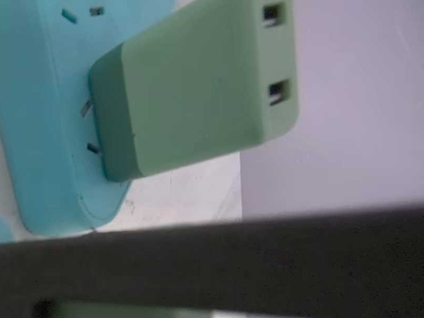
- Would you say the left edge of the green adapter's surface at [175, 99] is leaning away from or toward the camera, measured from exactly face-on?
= Away.
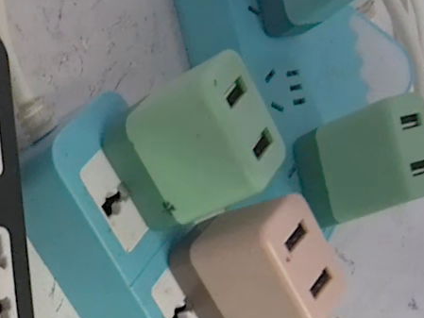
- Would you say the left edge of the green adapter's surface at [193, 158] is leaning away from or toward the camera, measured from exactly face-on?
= Away.
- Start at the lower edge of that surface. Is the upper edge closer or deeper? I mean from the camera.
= Closer.
